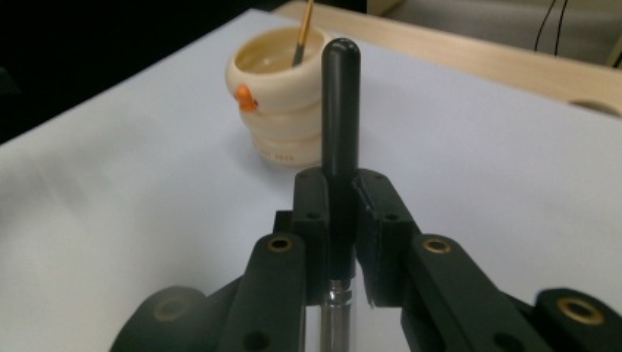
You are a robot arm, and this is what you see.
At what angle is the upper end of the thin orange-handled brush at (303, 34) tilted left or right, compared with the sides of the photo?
15° right.

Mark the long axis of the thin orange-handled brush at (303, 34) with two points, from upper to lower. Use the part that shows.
(312, 0) and (295, 65)

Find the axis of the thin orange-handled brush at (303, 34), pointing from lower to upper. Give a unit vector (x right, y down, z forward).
(0.28, -0.93, -0.25)

